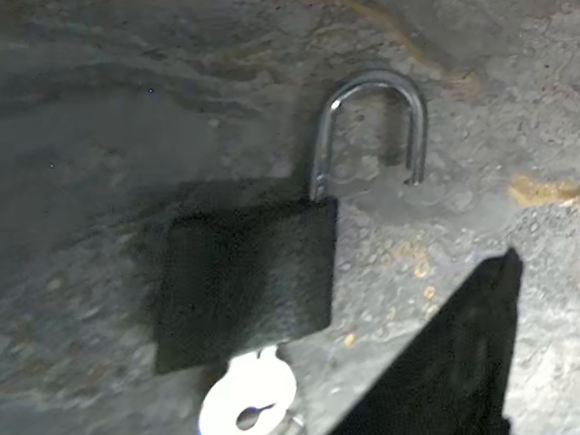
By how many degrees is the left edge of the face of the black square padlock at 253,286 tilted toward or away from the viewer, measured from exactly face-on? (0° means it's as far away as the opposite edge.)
10 degrees toward.

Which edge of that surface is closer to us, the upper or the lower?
Upper.

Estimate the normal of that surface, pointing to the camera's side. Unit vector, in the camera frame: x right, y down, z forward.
x=0.19, y=0.19, z=-0.96

